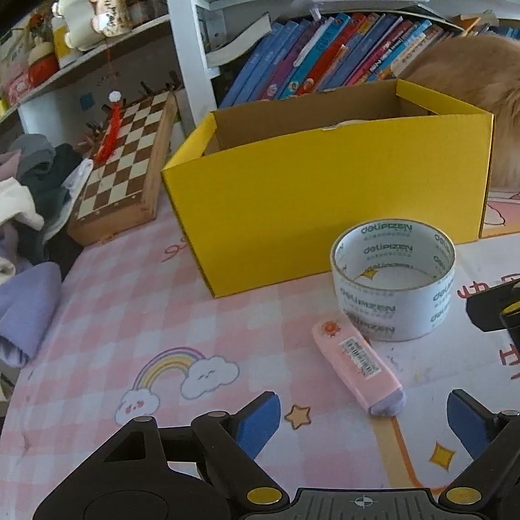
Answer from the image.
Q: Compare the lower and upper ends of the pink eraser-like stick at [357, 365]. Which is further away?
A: the upper end
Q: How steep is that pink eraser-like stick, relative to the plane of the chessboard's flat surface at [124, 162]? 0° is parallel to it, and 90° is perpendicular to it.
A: 17°
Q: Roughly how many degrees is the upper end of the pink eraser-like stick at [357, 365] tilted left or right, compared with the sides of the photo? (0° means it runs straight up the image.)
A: left by 38°
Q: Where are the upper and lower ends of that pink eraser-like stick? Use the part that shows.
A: [320, 316] and [396, 414]
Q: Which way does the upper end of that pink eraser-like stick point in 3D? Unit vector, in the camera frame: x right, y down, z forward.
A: (-0.37, -0.55, 0.75)
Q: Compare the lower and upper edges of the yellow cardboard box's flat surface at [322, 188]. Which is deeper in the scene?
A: the lower edge
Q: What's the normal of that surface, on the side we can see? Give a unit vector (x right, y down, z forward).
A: (0.02, 0.59, -0.81)
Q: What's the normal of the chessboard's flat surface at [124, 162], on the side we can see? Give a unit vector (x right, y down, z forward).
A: (-0.25, -0.46, -0.85)
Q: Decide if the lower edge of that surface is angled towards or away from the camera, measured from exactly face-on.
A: towards the camera
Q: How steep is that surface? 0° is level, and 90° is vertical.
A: 25°
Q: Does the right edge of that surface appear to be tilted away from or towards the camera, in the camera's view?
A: towards the camera
